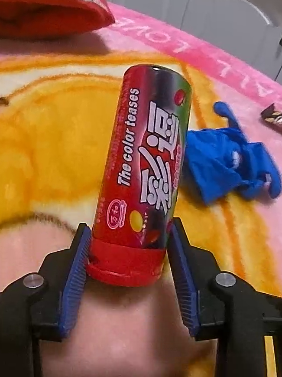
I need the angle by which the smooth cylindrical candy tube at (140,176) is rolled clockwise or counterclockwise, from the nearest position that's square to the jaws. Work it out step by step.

Ends: upper (157,65); lower (122,287)
Axis, lower to upper (right, down, forward): [0.16, -0.99, 0.05]
Fingers: [-0.06, -0.34, 0.94]
Result: clockwise by 10 degrees

